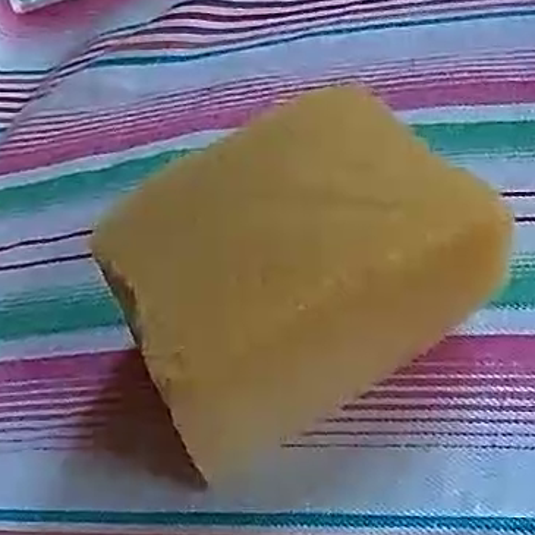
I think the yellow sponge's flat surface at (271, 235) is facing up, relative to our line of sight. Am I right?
yes
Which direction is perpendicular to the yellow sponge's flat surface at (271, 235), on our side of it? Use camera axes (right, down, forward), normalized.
x=-0.32, y=-0.62, z=-0.71
